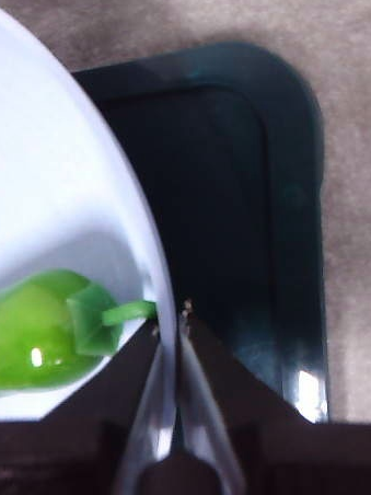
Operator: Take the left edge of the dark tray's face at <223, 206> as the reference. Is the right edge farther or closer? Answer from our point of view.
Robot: Closer.
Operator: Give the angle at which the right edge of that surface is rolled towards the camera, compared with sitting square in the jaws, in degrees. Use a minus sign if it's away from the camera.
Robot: 29
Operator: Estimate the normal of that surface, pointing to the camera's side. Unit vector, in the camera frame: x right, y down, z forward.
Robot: x=-0.45, y=0.17, z=-0.87
